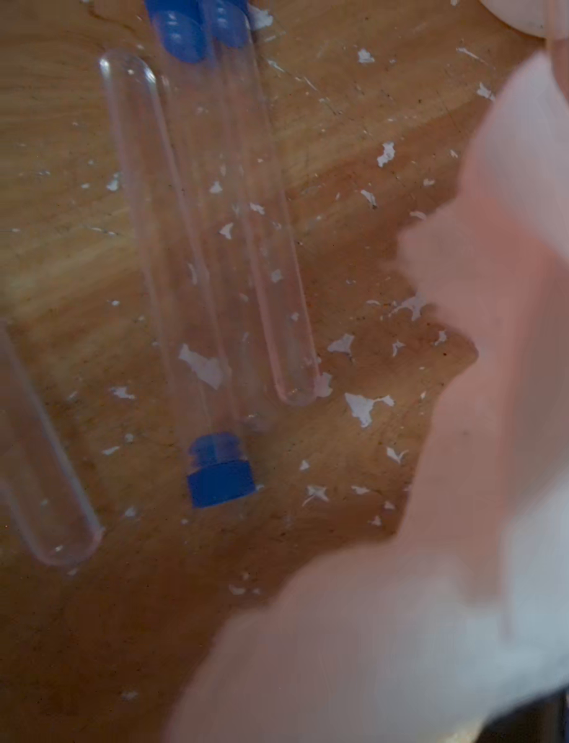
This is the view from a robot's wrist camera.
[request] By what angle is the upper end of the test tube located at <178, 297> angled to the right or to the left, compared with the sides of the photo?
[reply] to the left by 13 deg
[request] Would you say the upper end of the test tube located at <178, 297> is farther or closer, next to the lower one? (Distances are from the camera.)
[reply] farther
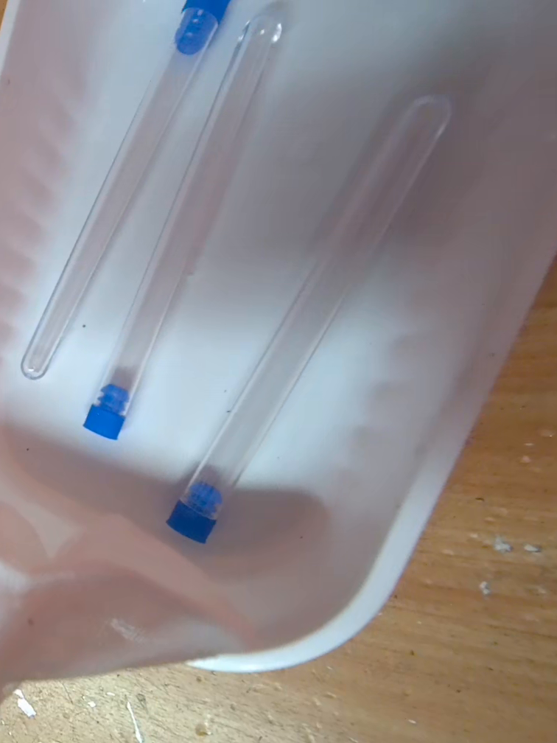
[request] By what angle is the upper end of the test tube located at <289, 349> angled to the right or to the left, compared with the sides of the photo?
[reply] to the right by 30 deg
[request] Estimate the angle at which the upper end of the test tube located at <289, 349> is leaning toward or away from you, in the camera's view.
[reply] away from me by 7 deg
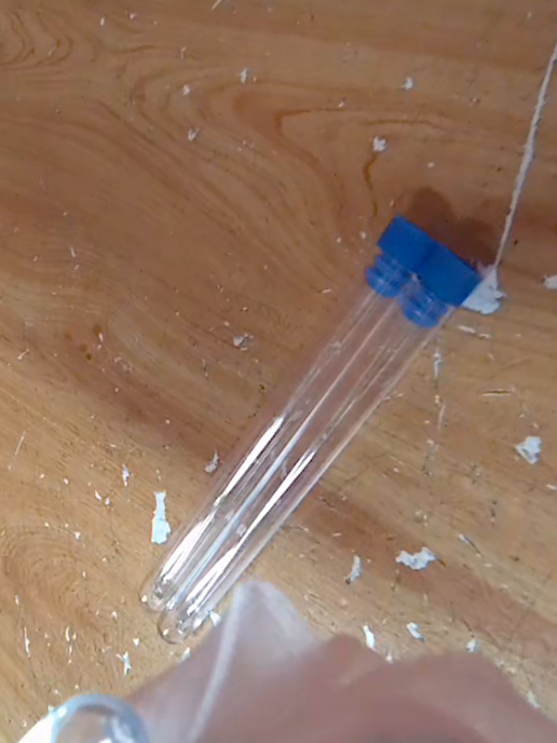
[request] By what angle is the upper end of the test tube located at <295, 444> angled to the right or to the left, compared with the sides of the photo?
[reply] to the right by 37 deg
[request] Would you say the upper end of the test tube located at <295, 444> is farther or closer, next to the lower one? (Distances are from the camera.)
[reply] closer
